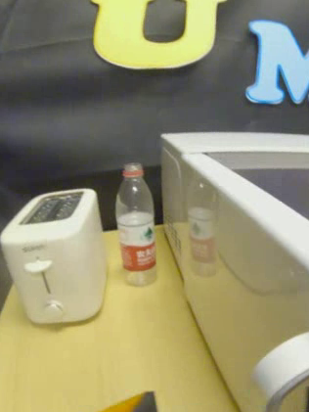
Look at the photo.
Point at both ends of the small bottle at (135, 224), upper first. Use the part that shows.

(132, 162) and (141, 285)

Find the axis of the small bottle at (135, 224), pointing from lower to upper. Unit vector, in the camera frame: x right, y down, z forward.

x=-0.04, y=-0.99, z=-0.15

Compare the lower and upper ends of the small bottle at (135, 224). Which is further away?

lower

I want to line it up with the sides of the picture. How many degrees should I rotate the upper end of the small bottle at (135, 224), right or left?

turn it right by 4 deg

